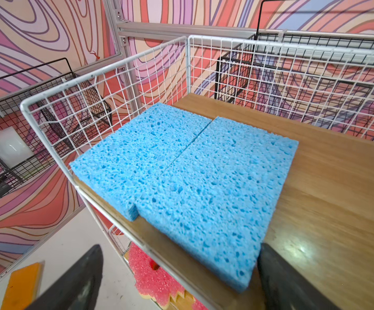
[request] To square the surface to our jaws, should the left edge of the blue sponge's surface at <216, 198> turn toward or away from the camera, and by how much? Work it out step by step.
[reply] Normal (right, down, forward): [-0.02, -0.75, -0.66]
Line between the fingertips: [1.00, 0.00, 0.06]
Result: Turn it toward the camera by 3 deg.
